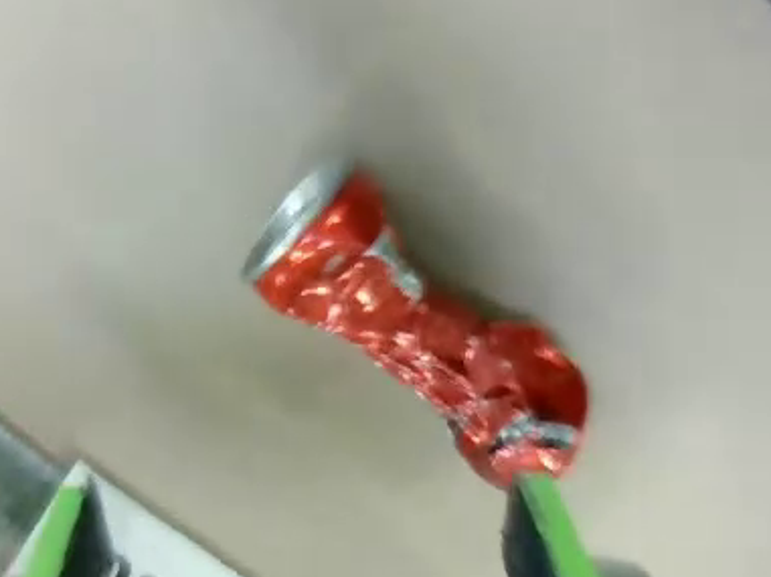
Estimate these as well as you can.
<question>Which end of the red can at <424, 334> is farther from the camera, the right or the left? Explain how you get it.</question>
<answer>Ends: right <574, 458>; left <272, 212>
Axis, left to right (right, down, forward): (0.73, 0.60, 0.33)
Result: right</answer>
